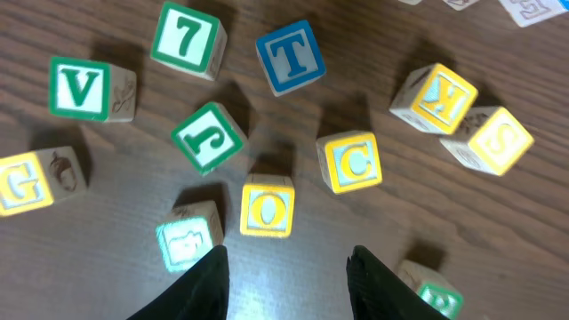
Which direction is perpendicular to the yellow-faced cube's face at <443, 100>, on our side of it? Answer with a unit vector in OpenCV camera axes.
x=0.03, y=0.15, z=-0.99
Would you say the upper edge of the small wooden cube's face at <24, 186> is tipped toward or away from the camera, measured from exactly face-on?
Toward.
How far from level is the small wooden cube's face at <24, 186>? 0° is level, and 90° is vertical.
1°.
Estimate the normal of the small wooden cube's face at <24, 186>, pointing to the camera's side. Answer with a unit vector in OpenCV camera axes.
x=0.06, y=0.15, z=-0.99
